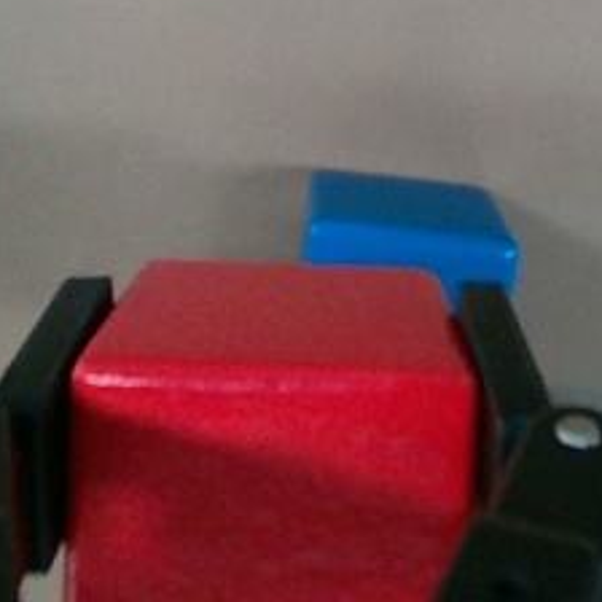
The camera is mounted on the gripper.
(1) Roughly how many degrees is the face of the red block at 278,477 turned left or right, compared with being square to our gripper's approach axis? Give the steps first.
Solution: Normal (right, down, forward): x=-0.05, y=0.41, z=-0.91
Fingers: x=0.04, y=-0.42, z=0.91
Result: 0 degrees
